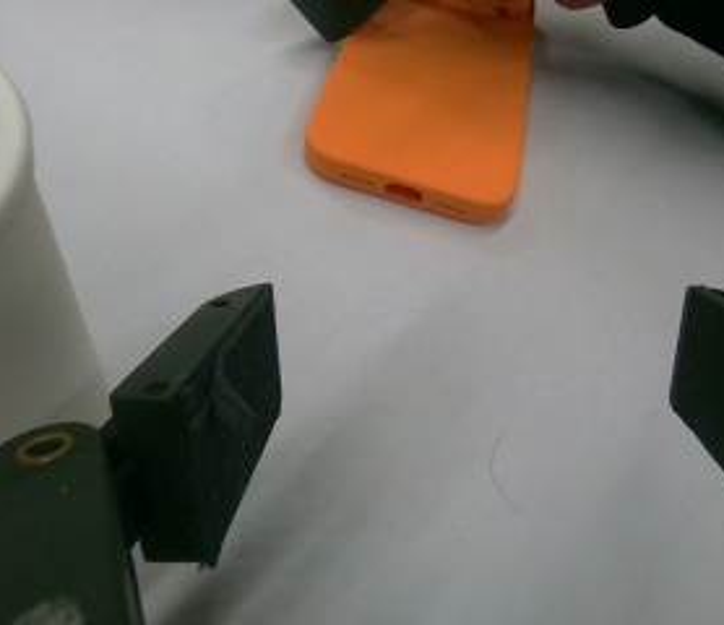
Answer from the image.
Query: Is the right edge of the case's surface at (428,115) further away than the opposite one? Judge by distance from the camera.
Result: yes
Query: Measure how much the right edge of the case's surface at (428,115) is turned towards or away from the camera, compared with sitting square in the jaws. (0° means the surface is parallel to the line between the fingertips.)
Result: away by 13°
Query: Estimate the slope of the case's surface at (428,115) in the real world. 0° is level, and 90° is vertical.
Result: 1°
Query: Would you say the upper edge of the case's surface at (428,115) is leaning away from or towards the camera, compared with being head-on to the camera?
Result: away
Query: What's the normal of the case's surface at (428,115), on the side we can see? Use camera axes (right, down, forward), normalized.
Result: [0.13, -0.51, -0.85]
